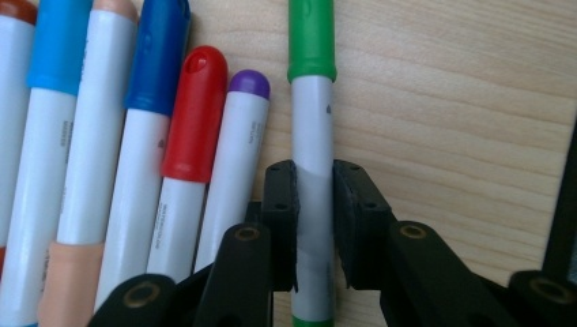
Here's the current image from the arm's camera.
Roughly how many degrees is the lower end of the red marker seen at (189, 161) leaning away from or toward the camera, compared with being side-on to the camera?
Away by 3°.
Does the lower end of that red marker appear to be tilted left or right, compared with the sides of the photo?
Left.
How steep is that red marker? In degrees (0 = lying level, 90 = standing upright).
1°.
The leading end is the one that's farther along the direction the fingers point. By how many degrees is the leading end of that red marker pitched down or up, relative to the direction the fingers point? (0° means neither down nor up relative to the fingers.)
Up by 72°.
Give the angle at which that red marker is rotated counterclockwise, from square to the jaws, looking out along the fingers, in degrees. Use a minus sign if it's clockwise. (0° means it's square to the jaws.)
-9
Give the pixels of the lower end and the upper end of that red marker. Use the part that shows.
(169, 281) and (208, 46)
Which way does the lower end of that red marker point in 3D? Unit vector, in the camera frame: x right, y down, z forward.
(-0.16, 0.99, -0.01)
